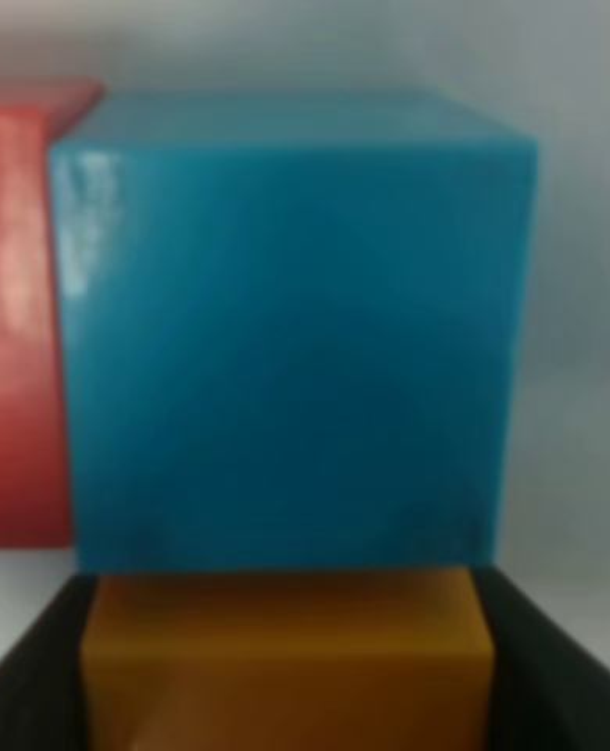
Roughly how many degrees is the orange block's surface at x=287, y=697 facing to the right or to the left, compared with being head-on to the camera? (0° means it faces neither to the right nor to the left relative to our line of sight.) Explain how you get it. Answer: Normal (right, down, forward): x=0.05, y=0.37, z=-0.93
Result: 2° right.
